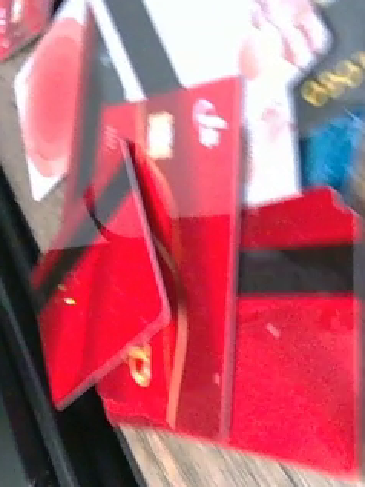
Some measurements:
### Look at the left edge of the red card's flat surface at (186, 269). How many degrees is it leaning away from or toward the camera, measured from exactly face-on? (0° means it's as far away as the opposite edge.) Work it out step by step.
Normal (right, down, forward): [-0.73, -0.03, -0.69]
Result: away by 46°

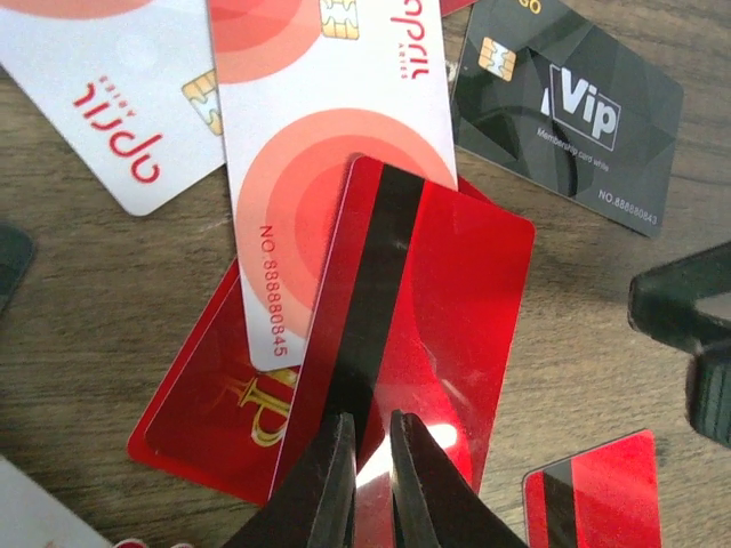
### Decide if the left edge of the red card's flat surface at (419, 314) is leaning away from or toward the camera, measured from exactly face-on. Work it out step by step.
Normal (right, down, forward): [0.39, 0.01, -0.92]
Result: toward

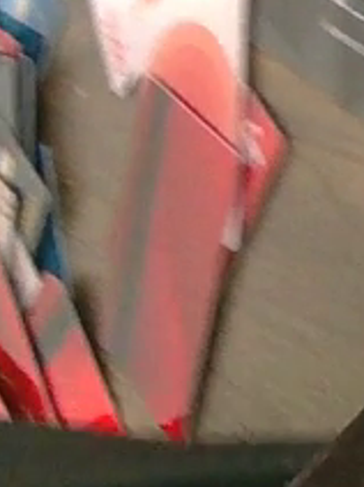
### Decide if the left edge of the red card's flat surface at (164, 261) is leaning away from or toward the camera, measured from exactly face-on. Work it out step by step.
Normal (right, down, forward): [-0.90, 0.10, -0.42]
Result: away

